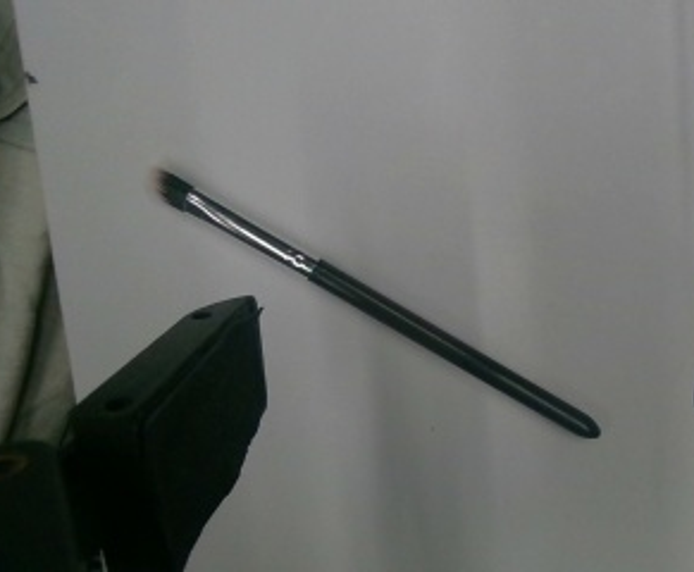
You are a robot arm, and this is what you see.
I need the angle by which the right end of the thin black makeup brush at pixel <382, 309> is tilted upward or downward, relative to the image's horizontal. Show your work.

Ends: right <599, 432>; left <154, 179>
Result: Downward by 30 degrees.

